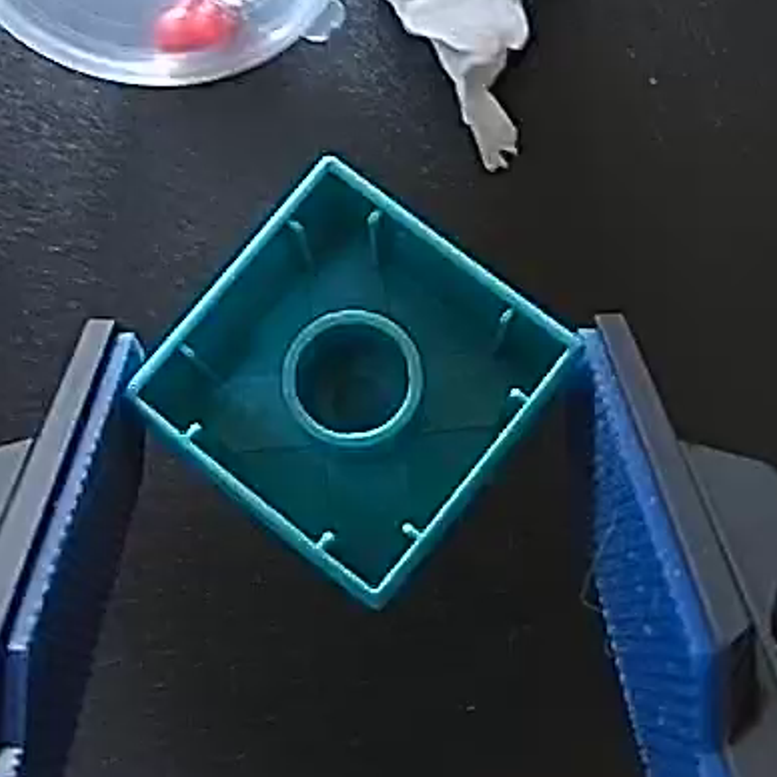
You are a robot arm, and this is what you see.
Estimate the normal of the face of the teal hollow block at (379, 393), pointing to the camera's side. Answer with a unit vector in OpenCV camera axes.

x=-0.01, y=-0.18, z=-0.98

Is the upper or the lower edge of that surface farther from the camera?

the upper edge

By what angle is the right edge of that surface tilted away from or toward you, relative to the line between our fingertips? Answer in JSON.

{"direction": "toward", "degrees": 3}

